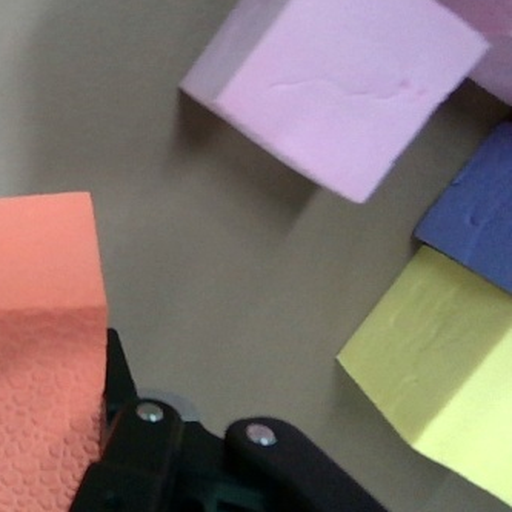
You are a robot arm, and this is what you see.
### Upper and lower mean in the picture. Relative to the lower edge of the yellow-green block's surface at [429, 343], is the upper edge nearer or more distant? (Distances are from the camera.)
more distant

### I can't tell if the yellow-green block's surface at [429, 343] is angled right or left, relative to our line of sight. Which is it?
left

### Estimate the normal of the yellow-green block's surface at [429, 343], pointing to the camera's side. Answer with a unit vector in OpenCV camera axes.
[-0.76, -0.47, -0.44]

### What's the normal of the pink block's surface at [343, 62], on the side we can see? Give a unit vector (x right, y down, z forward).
[0.31, 0.33, -0.89]

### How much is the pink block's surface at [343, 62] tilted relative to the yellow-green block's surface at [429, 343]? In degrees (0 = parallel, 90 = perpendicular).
90 deg

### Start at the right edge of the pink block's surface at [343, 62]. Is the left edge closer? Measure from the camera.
yes

